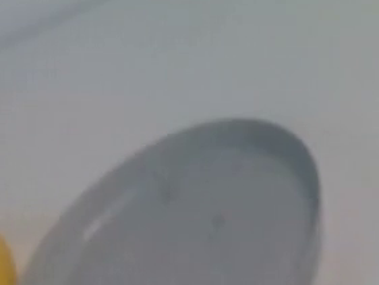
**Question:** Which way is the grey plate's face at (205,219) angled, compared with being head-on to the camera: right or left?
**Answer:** Left.

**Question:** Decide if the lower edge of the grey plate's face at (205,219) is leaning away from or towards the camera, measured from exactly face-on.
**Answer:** Towards.

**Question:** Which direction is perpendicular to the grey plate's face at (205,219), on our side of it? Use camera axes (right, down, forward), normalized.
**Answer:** x=-0.42, y=-0.69, z=-0.58

